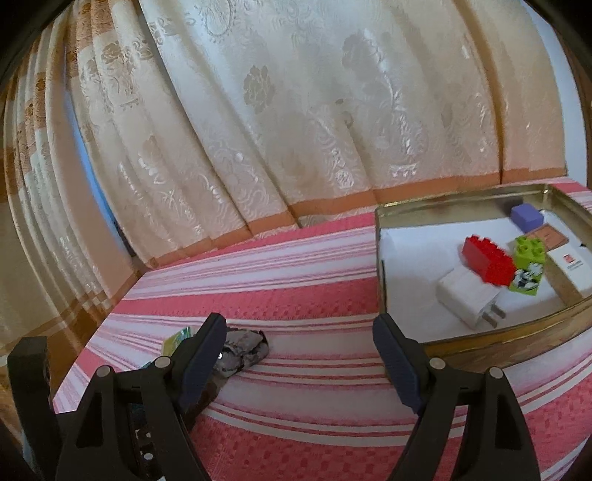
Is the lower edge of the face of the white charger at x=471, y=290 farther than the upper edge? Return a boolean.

False

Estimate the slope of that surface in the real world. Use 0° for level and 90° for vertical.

1°

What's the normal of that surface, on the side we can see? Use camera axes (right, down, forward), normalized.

x=-0.35, y=-0.83, z=-0.43

